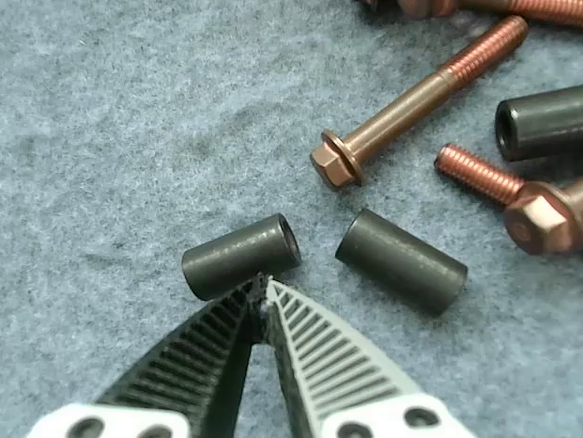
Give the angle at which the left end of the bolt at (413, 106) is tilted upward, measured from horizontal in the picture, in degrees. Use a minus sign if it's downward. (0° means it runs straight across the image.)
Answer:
-37
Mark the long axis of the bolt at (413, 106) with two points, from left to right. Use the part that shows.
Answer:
(322, 176) and (525, 20)
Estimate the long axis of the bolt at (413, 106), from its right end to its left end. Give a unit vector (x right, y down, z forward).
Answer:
[-0.79, 0.61, -0.05]
